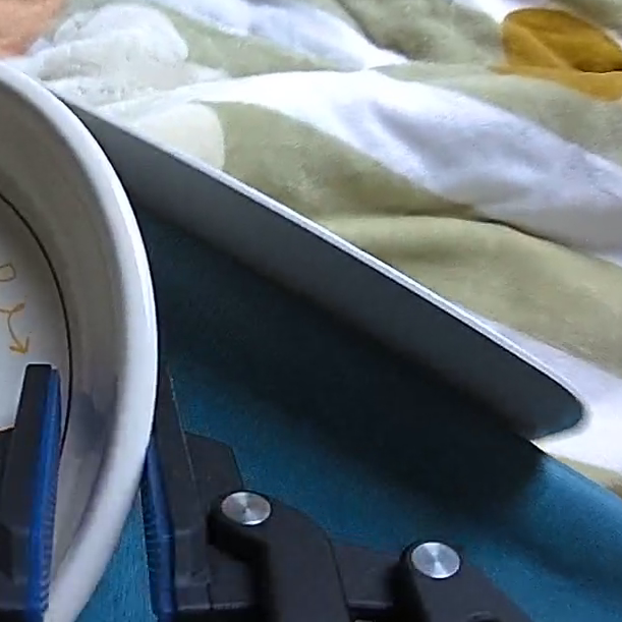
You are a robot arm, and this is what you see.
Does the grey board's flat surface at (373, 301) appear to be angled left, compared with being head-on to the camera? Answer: Yes
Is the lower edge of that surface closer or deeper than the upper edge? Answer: Deeper
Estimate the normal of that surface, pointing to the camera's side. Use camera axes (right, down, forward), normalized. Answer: (-0.44, 0.68, -0.59)
